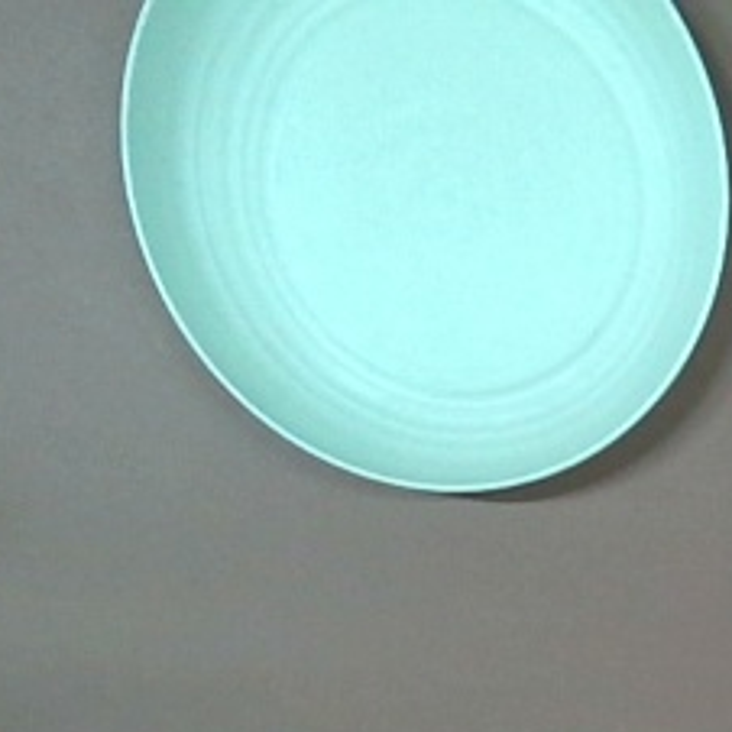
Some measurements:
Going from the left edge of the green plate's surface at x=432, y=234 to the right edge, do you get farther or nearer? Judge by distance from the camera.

nearer

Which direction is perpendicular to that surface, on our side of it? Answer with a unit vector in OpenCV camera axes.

[-0.35, -0.04, -0.94]

